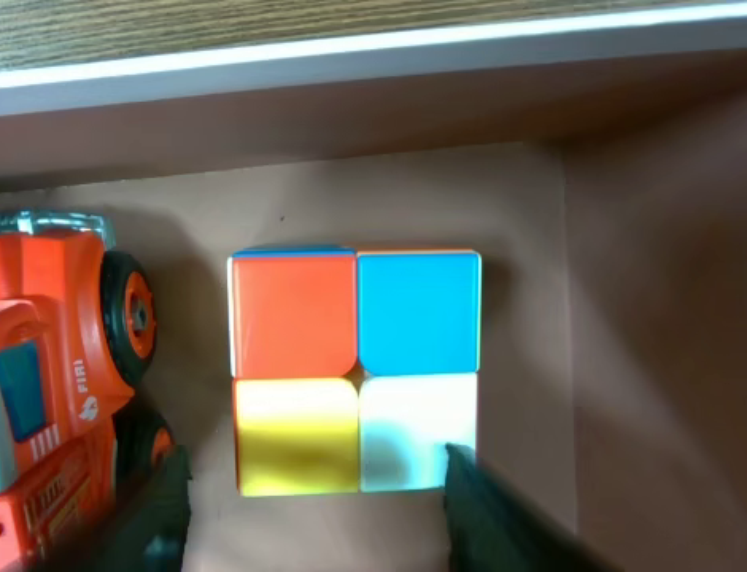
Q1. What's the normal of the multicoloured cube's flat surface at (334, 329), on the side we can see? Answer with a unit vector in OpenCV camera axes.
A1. x=0.18, y=0.13, z=-0.98

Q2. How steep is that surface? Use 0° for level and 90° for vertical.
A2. 3 deg.

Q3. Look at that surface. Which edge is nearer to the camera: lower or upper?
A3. Upper.

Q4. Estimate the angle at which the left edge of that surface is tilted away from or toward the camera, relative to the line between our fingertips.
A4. 4 deg toward.

